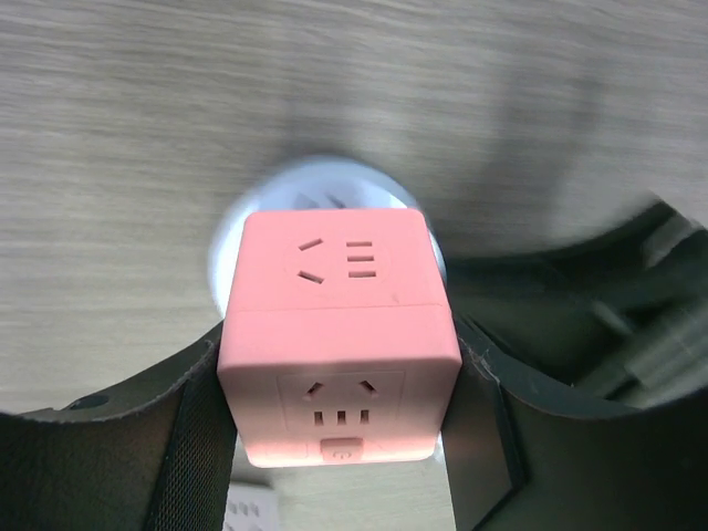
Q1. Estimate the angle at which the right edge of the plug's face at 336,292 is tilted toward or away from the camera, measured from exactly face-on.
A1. Toward the camera by 2 degrees.

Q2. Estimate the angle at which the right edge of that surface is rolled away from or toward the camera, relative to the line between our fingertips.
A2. 0 degrees.

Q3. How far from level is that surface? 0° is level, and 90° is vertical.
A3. 66 degrees.

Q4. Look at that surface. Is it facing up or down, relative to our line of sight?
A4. Up.

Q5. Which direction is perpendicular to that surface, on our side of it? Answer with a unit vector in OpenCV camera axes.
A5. (0.01, -0.72, -0.70)

